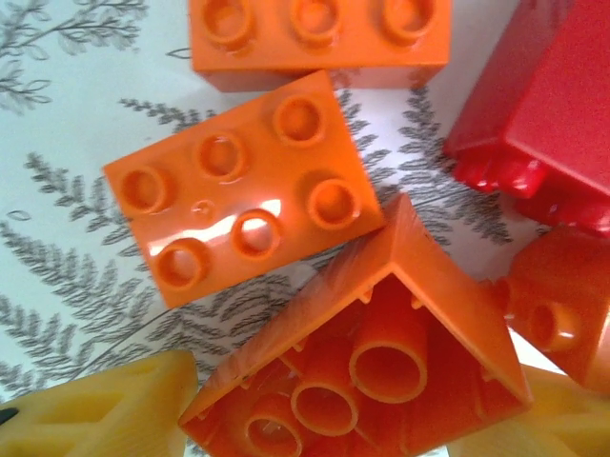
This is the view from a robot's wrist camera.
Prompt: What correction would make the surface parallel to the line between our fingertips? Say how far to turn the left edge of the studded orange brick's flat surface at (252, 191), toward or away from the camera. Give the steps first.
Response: Normal (right, down, forward): (-0.06, 0.14, -0.99)
Line between the fingertips: (1.00, -0.02, -0.02)
Result: Turn it 2° toward the camera.

